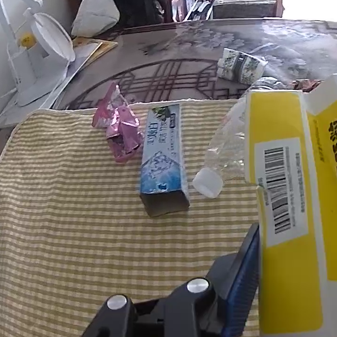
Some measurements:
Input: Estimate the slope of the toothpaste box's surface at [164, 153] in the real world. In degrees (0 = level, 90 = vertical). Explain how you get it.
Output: Normal (right, down, forward): x=-0.22, y=-0.66, z=-0.71
Up: x=-0.24, y=-0.67, z=-0.70
Result: 1°
